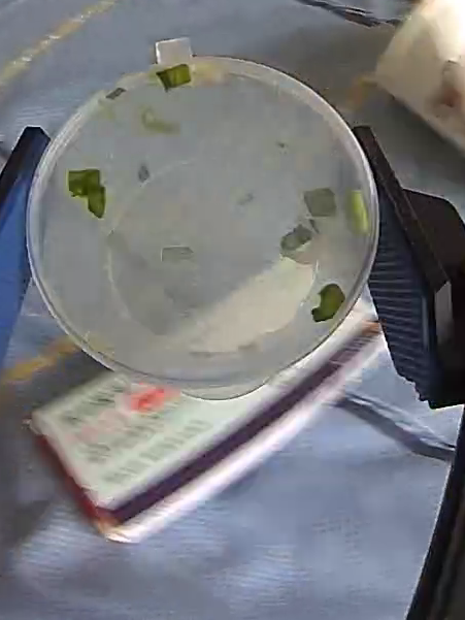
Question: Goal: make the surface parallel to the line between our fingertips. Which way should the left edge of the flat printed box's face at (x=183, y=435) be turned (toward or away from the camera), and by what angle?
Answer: Turn it 4° toward the camera.

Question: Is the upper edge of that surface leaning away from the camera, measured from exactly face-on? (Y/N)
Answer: Y

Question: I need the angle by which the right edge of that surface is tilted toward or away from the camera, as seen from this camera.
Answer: 6° toward the camera.

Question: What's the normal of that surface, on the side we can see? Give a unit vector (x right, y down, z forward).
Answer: [-0.04, -0.48, -0.88]

